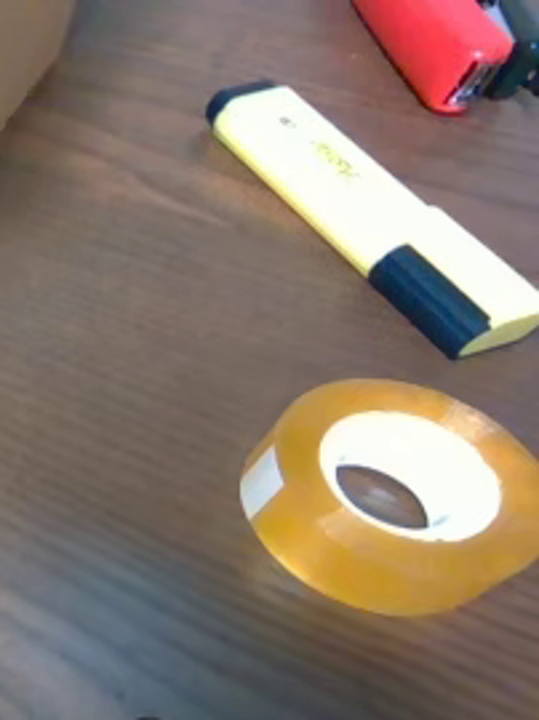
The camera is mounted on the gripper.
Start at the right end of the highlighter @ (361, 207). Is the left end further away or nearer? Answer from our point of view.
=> further away
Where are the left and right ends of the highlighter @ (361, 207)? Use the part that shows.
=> (223, 88) and (516, 339)
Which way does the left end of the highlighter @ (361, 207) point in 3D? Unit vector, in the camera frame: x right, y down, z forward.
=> x=-0.56, y=-0.73, z=0.40
